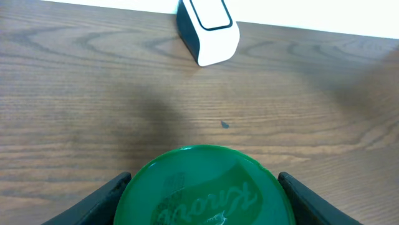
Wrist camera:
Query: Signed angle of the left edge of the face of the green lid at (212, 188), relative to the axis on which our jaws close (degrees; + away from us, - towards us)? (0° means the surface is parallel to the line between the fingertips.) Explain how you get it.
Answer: Normal (right, down, forward): x=-0.02, y=-0.65, z=-0.76
Line between the fingertips: x=1.00, y=0.01, z=-0.01
Result: 1
